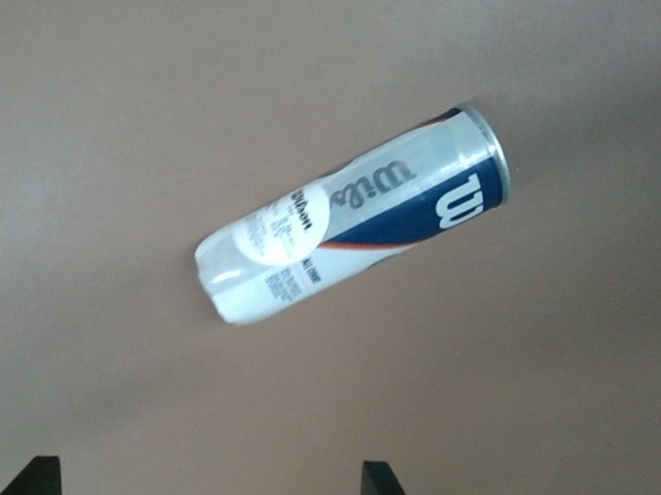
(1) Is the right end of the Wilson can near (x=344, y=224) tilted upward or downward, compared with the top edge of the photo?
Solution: Up
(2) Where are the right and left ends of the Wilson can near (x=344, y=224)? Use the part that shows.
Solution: (x=500, y=145) and (x=207, y=294)
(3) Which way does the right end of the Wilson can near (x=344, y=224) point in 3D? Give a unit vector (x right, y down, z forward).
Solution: x=0.89, y=-0.45, z=-0.02
